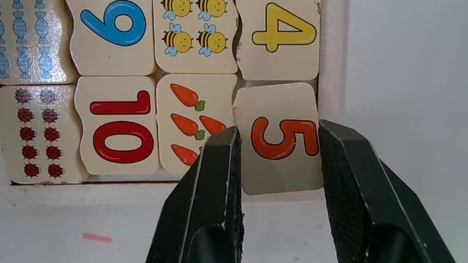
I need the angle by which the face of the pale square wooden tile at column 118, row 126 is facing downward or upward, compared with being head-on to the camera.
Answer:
Downward by 15 deg
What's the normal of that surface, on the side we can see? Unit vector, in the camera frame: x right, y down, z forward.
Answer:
(-0.04, 0.26, -0.96)
